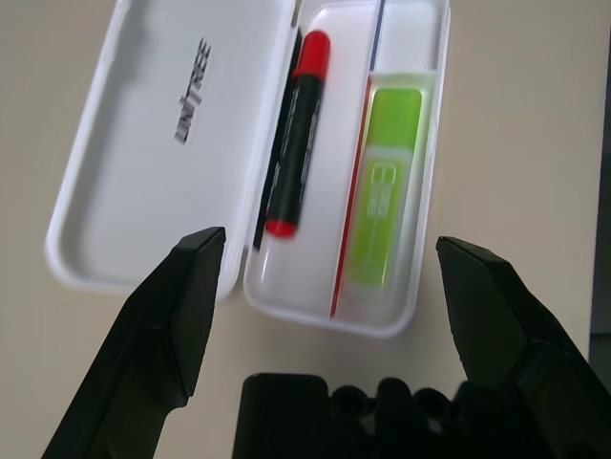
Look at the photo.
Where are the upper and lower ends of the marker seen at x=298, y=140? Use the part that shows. x=319, y=30 and x=279, y=237
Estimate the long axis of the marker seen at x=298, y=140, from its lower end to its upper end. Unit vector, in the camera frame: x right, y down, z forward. [0.17, -0.97, 0.19]
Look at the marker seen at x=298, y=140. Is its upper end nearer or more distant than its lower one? more distant
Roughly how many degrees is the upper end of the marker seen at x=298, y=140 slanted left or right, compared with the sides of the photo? 11 degrees right
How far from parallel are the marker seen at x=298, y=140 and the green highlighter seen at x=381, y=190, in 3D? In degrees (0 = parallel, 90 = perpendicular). 4 degrees
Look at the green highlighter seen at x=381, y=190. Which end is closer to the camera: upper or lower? the lower end
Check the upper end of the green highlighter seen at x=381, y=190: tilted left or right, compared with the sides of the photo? right
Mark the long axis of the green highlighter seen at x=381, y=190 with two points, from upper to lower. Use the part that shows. x=397, y=87 and x=367, y=287
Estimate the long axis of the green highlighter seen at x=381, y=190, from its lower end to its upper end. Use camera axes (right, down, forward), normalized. [0.17, -0.98, 0.12]
